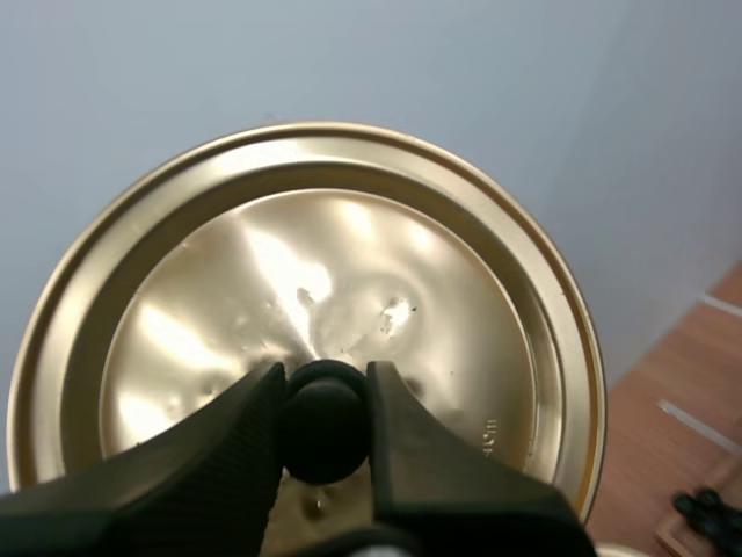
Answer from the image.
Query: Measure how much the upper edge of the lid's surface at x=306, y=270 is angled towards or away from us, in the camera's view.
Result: 8 degrees away.
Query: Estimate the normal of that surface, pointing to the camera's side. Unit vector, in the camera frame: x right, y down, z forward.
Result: (0.06, -0.12, -0.99)
